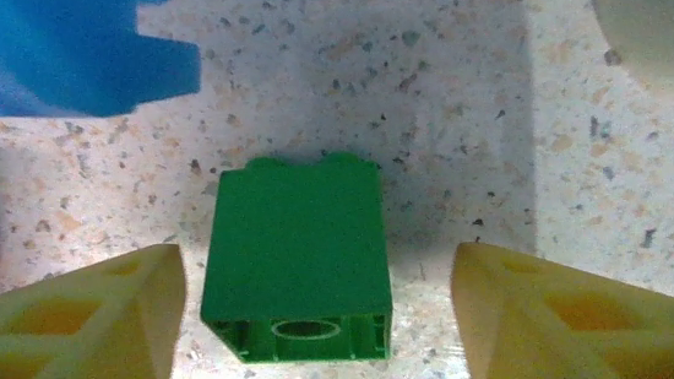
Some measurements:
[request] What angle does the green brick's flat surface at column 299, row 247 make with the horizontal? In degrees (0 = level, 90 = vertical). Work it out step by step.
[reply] Normal (right, down, forward): (-0.06, -0.54, -0.84)
Up: (-0.03, 0.26, -0.96)
Result: 48 deg
